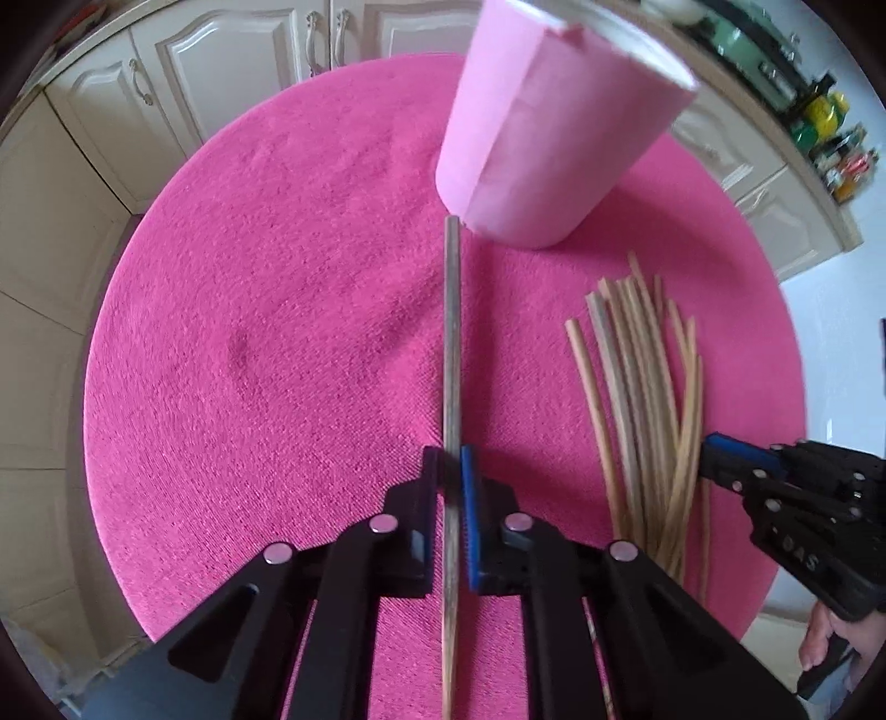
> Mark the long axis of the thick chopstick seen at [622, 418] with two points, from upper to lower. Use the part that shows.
[591, 292] and [637, 547]
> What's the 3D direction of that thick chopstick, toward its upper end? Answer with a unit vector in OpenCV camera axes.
x=-0.18, y=-0.97, z=0.19
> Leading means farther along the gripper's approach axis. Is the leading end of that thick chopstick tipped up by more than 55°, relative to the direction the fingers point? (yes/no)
Yes
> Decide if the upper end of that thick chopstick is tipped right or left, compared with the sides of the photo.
Left
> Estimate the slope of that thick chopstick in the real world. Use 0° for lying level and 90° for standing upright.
0°
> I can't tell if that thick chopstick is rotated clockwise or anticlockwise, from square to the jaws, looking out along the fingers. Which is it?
Anticlockwise
